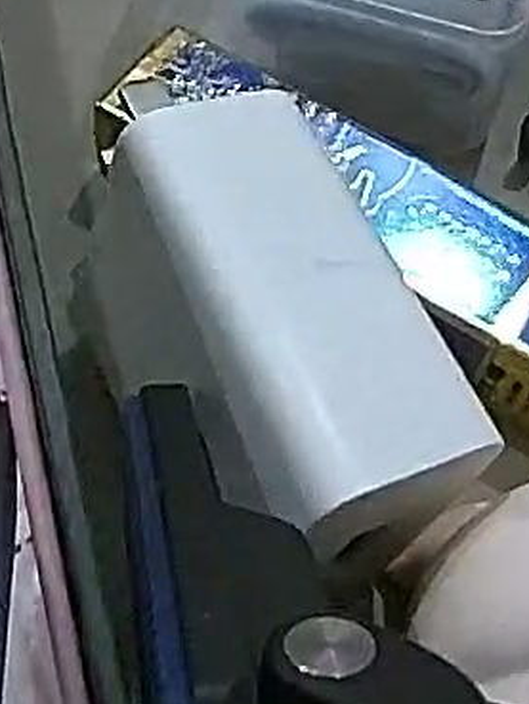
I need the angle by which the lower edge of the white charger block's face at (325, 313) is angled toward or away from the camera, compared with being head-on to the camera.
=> toward the camera by 34°
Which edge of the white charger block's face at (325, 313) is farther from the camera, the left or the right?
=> the right edge
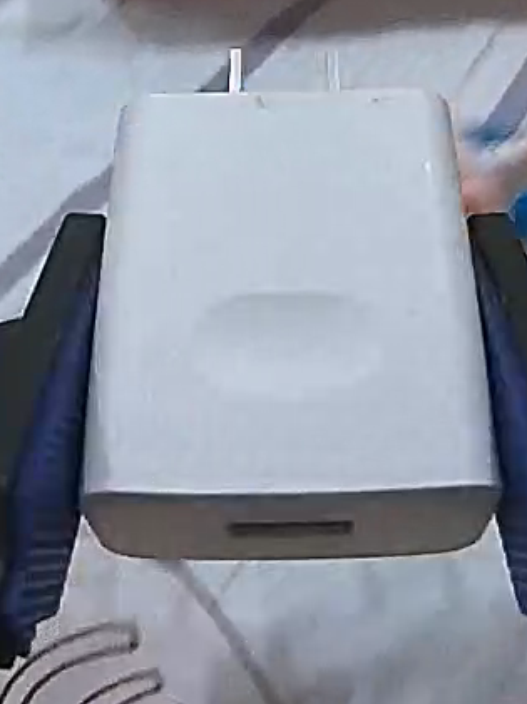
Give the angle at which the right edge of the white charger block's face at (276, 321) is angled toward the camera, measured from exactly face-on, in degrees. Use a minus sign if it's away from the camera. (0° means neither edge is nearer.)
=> 2
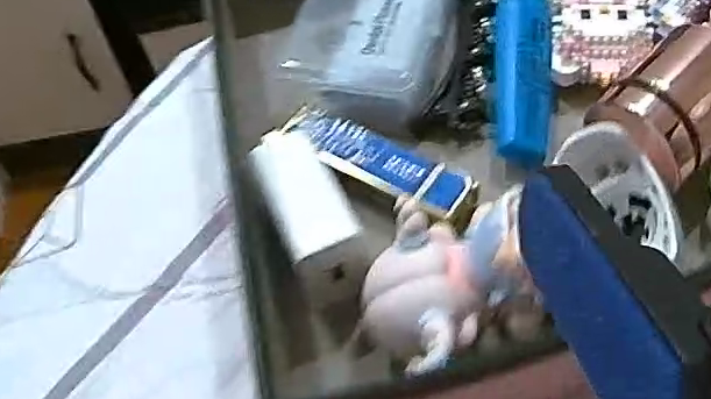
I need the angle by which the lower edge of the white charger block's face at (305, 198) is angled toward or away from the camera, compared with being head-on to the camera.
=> toward the camera by 33°
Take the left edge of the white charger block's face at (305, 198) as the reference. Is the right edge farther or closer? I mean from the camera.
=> closer
